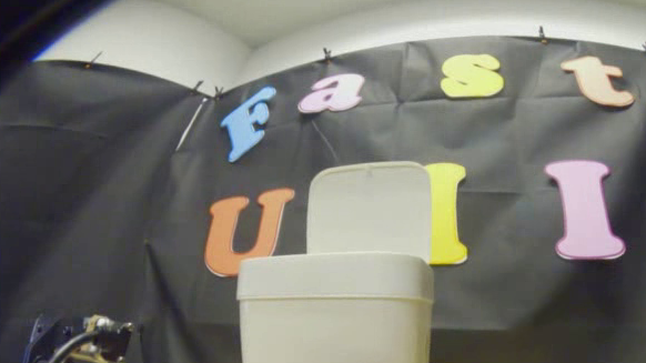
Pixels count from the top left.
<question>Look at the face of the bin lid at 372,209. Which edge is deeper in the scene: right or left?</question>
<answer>Left.</answer>
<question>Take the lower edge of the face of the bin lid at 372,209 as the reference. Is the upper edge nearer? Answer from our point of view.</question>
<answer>No.</answer>
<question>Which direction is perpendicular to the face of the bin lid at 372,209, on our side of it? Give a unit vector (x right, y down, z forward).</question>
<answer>x=-0.40, y=-0.31, z=-0.86</answer>
